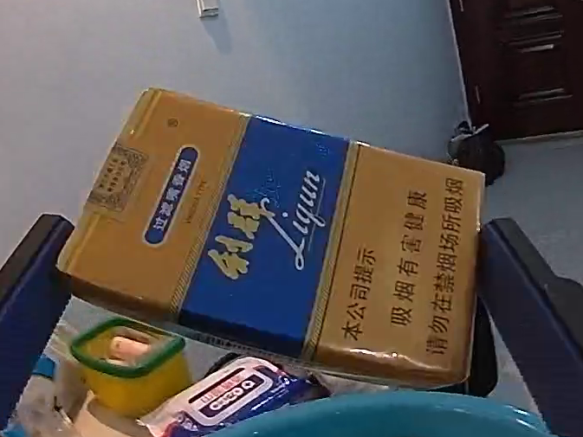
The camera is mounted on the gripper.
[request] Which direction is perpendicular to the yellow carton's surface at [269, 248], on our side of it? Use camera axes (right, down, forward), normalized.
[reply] x=0.09, y=-0.46, z=-0.88
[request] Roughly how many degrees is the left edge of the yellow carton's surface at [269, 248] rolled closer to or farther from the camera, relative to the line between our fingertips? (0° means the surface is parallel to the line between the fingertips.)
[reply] 3 degrees closer to the camera
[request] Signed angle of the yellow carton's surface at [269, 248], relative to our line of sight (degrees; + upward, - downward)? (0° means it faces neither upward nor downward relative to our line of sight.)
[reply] 24
